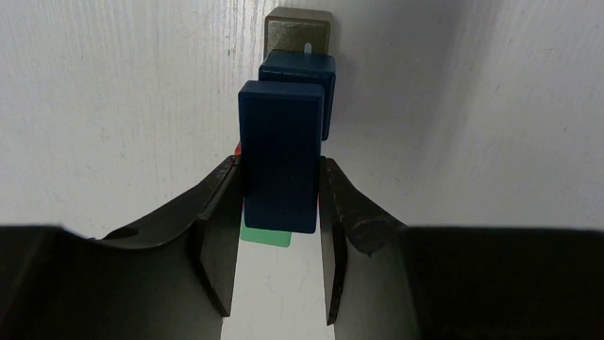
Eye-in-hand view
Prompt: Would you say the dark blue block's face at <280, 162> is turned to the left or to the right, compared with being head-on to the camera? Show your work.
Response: Normal (right, down, forward): [-0.09, 0.52, -0.85]
Result: left

